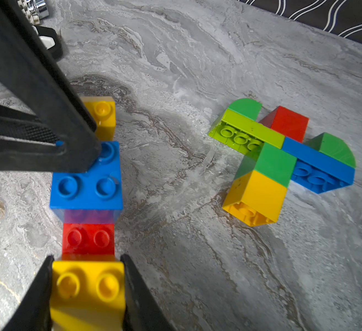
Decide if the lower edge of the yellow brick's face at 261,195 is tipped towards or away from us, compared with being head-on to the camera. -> Towards.
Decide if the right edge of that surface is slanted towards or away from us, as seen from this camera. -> Away.
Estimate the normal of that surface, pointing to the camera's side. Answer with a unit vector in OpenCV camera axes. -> x=0.35, y=-0.41, z=-0.84
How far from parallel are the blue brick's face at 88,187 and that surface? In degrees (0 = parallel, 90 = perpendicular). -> 5°.
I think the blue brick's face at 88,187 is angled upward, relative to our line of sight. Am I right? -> Yes.
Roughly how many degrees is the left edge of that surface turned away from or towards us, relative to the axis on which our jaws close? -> Towards by 2°.
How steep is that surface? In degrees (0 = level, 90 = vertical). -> 4°.
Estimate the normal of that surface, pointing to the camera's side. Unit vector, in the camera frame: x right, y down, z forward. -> x=0.43, y=-0.40, z=-0.81
